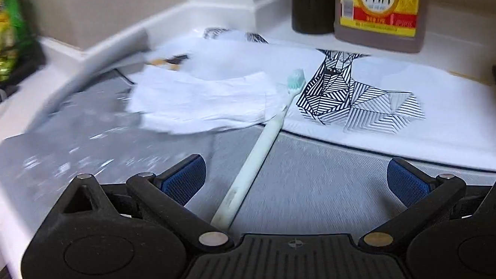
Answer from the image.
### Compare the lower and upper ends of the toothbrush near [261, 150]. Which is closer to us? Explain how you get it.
Ends: upper [305, 71]; lower [217, 228]
Axis, lower to upper (right, down, forward): (0.42, -0.65, 0.64)
Result: the lower end

